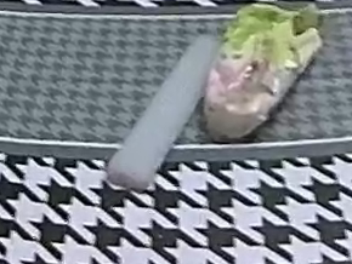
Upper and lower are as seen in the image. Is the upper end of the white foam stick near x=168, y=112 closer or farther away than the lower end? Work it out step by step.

Ends: upper x=211, y=34; lower x=123, y=188
Axis, lower to upper (right, down, forward): x=0.37, y=-0.72, z=0.59
Result: farther away

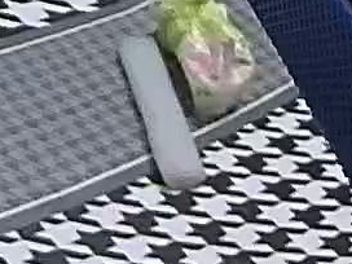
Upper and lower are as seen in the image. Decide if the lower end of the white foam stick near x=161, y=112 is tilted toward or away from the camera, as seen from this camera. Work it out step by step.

Ends: lower x=188, y=189; upper x=134, y=35
Axis, upper to lower (right, down, forward): x=0.28, y=0.76, z=-0.59
Result: toward

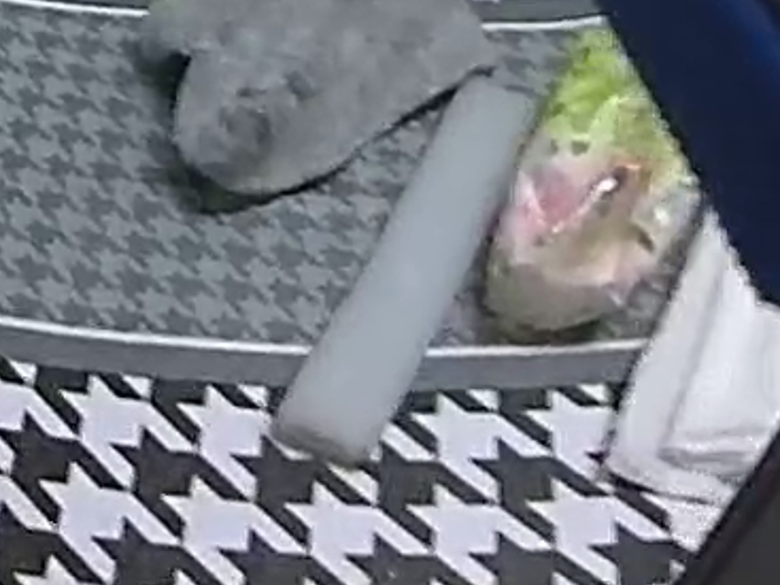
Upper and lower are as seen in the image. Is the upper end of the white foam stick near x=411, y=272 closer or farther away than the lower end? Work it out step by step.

Ends: upper x=500, y=80; lower x=311, y=457
Axis, lower to upper (right, down, forward): x=0.35, y=-0.78, z=0.51
Result: farther away

